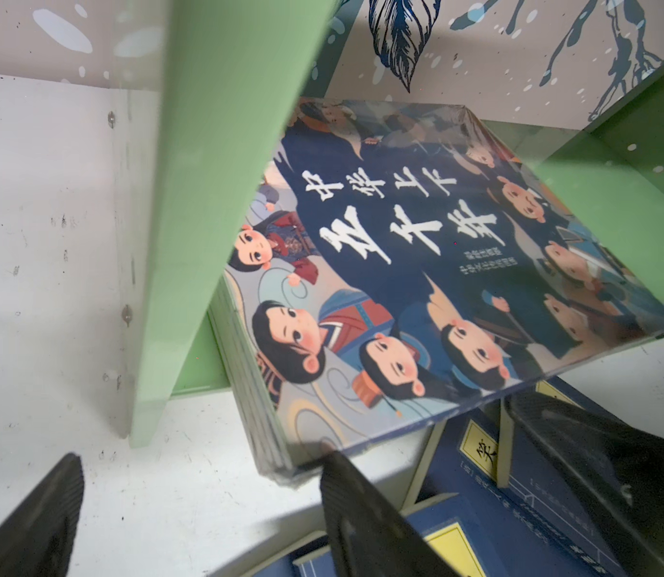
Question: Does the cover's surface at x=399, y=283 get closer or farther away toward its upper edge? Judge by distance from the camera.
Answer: Farther away

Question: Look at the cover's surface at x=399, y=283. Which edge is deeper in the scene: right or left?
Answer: The right edge

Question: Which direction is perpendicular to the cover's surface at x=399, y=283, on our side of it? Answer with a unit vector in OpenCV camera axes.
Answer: x=0.46, y=-0.54, z=-0.71

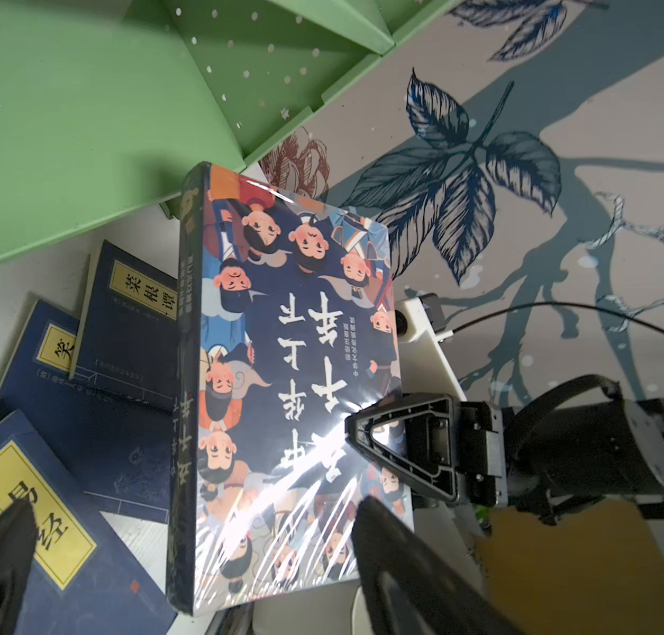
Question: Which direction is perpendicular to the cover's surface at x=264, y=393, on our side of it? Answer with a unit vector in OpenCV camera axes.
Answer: x=0.72, y=-0.22, z=-0.66

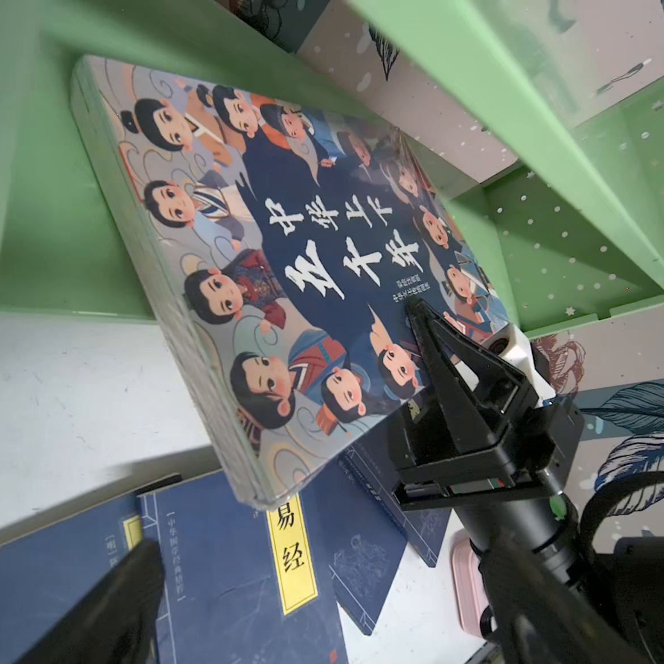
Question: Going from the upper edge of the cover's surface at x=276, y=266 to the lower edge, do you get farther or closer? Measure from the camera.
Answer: Closer

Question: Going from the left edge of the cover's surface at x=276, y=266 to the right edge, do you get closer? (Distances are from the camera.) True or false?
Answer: False

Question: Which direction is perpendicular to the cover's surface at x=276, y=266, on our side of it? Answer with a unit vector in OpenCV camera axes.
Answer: x=0.60, y=-0.39, z=-0.70

